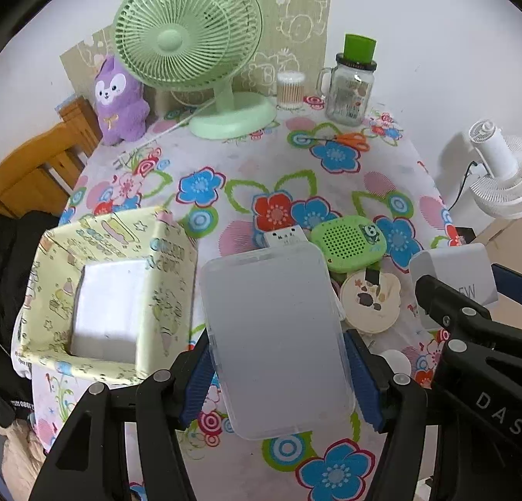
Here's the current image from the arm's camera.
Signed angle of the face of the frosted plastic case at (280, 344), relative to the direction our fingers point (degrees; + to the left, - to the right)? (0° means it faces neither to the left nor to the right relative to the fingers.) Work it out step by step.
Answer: Normal (right, down, forward): (-0.07, -0.26, -0.96)
Fingers: (0.07, -0.19, 0.98)
Result: 1
